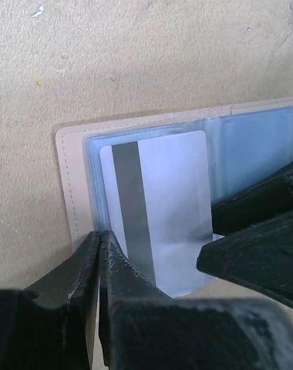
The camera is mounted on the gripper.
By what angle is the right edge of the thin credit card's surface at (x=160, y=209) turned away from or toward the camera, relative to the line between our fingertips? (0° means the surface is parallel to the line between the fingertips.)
Away from the camera by 16 degrees.
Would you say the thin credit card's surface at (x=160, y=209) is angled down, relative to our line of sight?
Yes.
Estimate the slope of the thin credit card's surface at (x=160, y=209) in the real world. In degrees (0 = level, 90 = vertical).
5 degrees.
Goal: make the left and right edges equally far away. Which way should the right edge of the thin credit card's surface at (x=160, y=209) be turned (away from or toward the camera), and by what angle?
Turn it toward the camera by 25 degrees.
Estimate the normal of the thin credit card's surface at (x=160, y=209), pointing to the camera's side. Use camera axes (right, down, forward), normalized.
[0.38, 0.11, -0.92]
